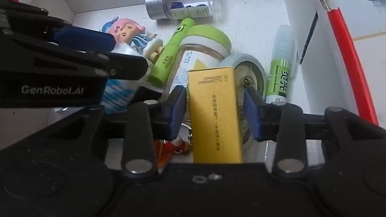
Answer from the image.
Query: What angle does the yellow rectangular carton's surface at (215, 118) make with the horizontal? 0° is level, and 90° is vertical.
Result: 13°
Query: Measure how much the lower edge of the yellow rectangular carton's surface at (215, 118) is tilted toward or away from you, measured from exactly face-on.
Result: 3° toward
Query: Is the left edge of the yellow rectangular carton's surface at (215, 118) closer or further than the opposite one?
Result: further
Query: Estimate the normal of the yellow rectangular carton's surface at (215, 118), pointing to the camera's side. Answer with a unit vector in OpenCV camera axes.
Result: [-0.26, -0.10, -0.96]
